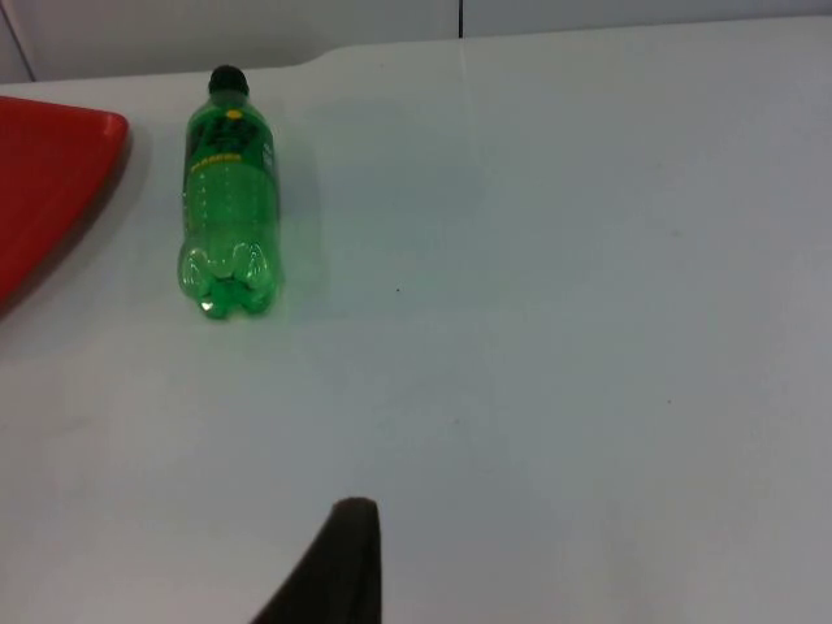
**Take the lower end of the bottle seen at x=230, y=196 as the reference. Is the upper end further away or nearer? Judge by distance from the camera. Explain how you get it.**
Ends: upper x=224, y=66; lower x=236, y=317
Axis, lower to upper (right, down, forward): (-0.15, -0.81, 0.56)
Result: further away

